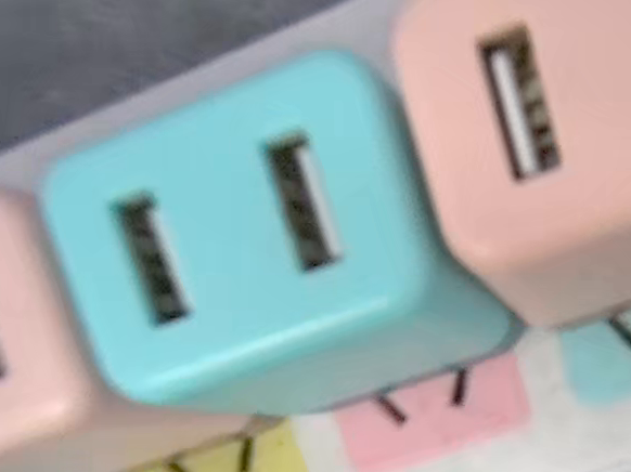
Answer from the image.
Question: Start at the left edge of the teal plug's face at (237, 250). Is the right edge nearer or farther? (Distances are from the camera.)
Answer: Nearer

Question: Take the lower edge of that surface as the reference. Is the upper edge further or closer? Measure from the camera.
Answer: Further

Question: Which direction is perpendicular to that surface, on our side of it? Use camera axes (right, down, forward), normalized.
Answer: [-0.44, -0.17, -0.88]

